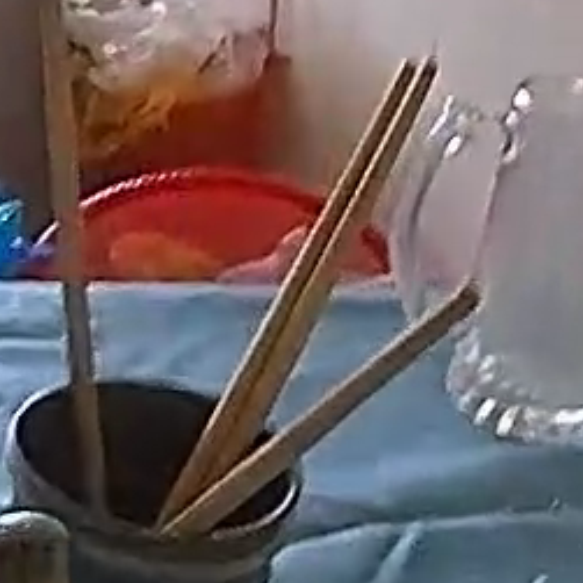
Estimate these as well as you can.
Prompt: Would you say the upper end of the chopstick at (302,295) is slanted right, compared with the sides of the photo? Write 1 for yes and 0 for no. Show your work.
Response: Ends: upper (425,57); lower (174,531)
Result: 1

